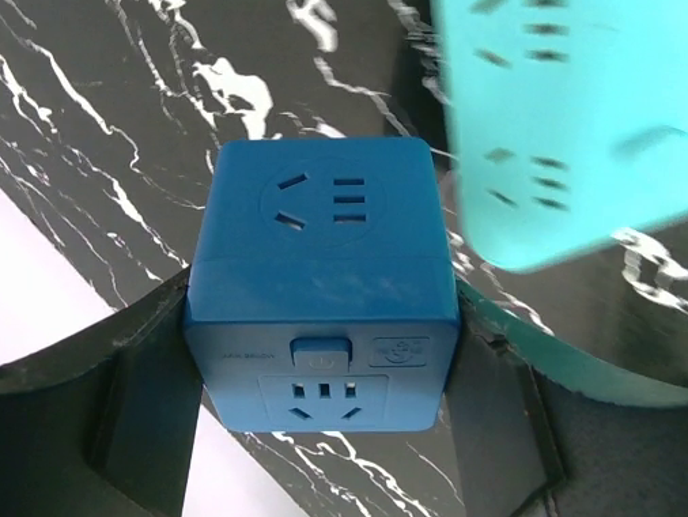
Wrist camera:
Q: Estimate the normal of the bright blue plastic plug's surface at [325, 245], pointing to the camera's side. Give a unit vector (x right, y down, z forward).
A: x=-0.04, y=-0.56, z=-0.83
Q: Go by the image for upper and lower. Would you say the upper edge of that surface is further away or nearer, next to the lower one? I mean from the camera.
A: further away
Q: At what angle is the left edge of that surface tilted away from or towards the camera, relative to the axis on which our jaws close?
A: away from the camera by 4 deg
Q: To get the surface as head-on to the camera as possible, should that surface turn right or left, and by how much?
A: turn it right by 5 deg
